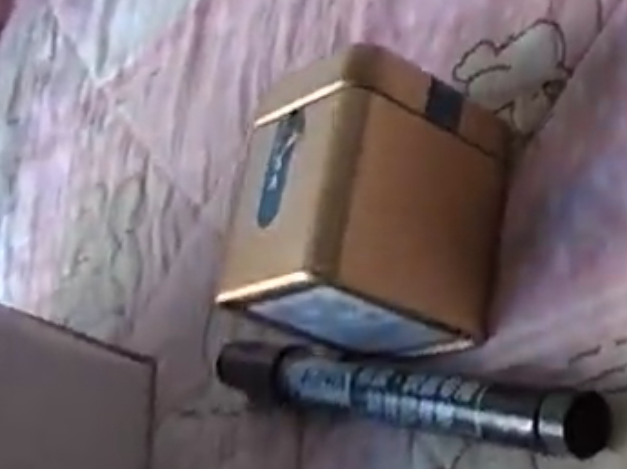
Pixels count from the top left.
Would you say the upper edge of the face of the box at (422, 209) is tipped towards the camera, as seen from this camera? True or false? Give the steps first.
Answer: Normal (right, down, forward): x=0.51, y=-0.13, z=-0.85
Result: False.
